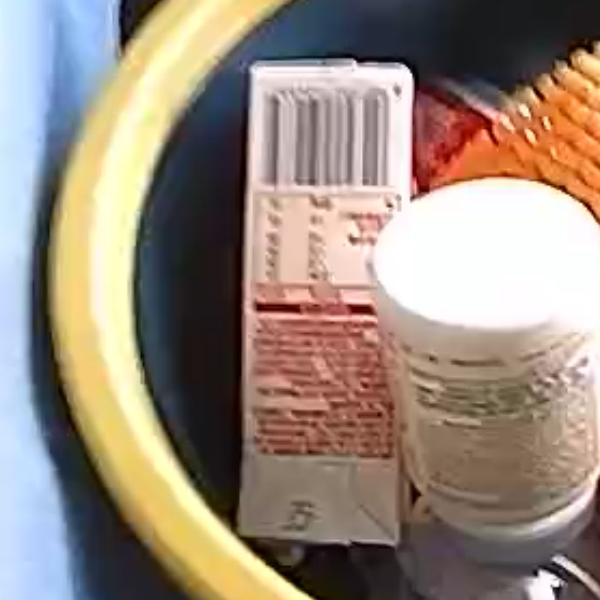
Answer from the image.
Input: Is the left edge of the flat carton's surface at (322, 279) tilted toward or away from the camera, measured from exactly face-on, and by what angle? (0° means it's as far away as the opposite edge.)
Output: 6 degrees away
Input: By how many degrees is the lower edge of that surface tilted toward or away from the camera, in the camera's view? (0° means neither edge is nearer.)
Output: 2 degrees toward
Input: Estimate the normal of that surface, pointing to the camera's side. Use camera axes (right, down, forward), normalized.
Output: x=-0.12, y=-0.02, z=-0.99
